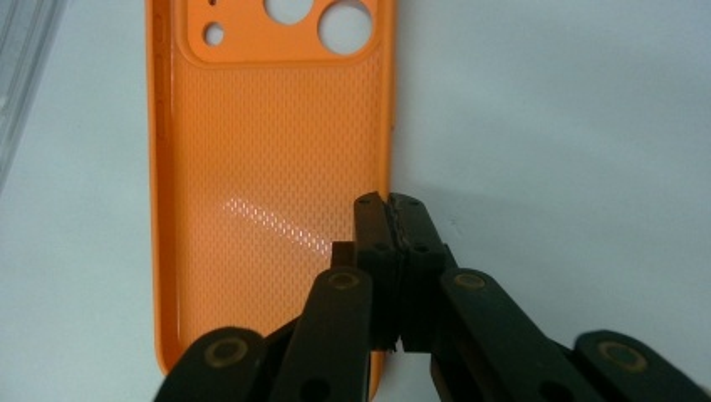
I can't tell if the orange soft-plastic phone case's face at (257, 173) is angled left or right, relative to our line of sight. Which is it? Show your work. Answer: Normal (right, down, forward): [-0.17, 0.08, -0.98]
Result: Left
